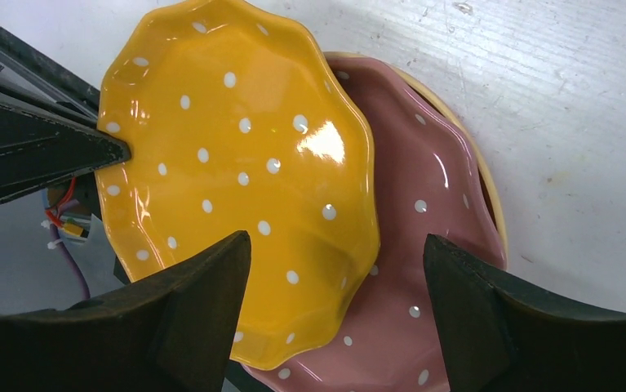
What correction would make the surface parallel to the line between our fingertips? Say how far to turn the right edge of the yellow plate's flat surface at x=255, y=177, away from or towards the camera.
turn it away from the camera by 27°

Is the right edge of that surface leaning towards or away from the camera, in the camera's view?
towards

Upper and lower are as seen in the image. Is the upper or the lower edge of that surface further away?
lower

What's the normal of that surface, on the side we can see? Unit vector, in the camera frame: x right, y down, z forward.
x=-0.52, y=0.18, z=-0.83

